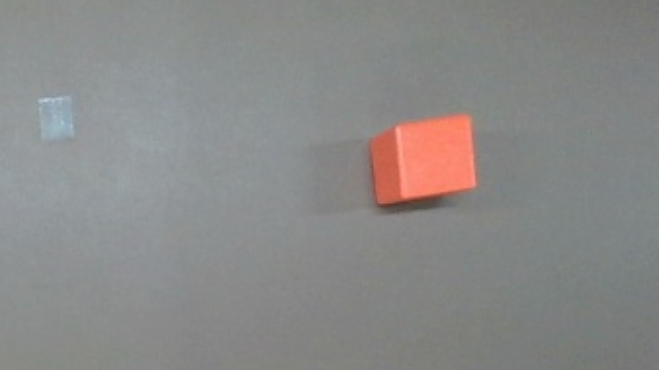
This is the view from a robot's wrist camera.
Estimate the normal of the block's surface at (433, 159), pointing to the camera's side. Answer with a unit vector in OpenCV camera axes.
(0.30, -0.07, -0.95)
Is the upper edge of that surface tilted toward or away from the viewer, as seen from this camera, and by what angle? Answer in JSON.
{"direction": "away", "degrees": 6}
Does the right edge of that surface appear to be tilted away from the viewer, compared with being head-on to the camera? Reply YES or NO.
YES
